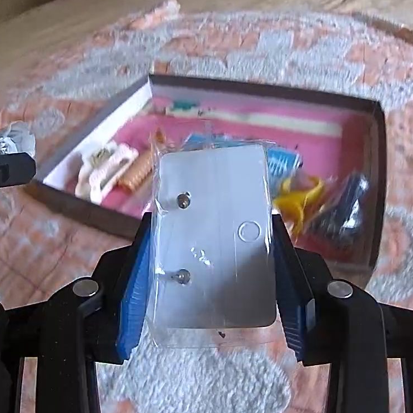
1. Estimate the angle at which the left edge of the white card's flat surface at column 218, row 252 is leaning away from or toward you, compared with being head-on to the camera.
6° away
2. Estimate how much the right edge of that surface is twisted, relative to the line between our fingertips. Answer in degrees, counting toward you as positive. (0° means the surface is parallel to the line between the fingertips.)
7
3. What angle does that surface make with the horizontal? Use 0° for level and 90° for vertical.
30°
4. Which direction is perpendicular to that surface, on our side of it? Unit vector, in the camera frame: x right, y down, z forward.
x=-0.14, y=-0.23, z=-0.96
